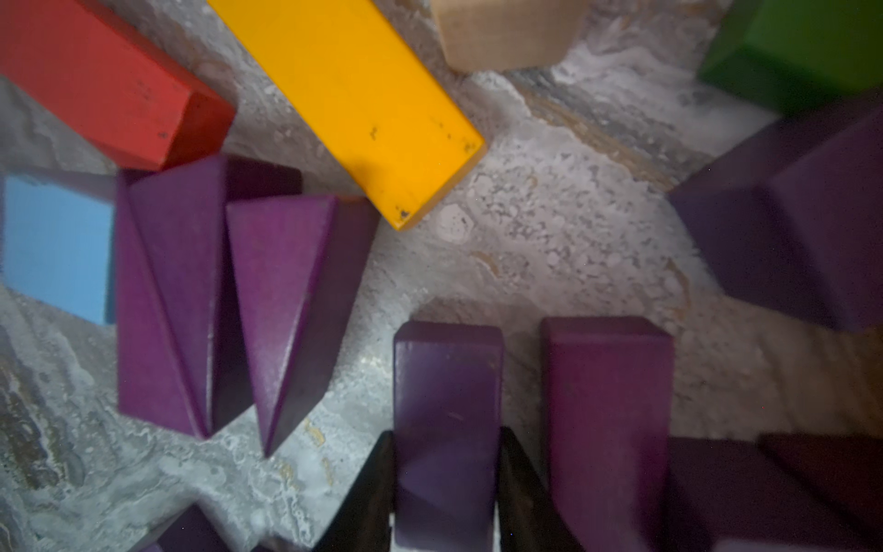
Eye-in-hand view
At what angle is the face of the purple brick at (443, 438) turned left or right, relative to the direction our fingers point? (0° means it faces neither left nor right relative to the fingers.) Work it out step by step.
Normal (right, down, forward): [-0.10, 0.16, -0.98]
Fingers: [0.01, -0.46, 0.89]
Result: 6 deg left.
